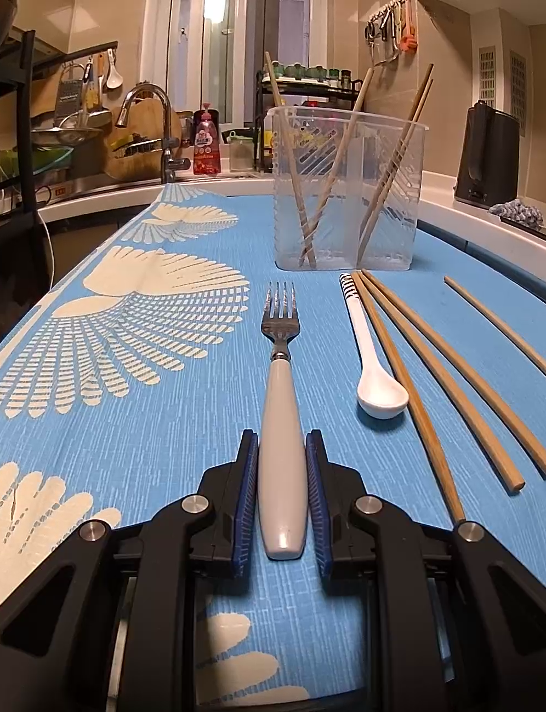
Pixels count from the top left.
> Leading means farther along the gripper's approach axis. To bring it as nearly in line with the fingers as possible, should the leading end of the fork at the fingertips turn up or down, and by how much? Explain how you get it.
Ends: upper (280, 282); lower (284, 560)
Axis, lower to upper (right, down, forward): (0.02, -0.50, 0.86)
Fingers: (0.02, -0.26, 0.96)
Result: turn it down by 15°
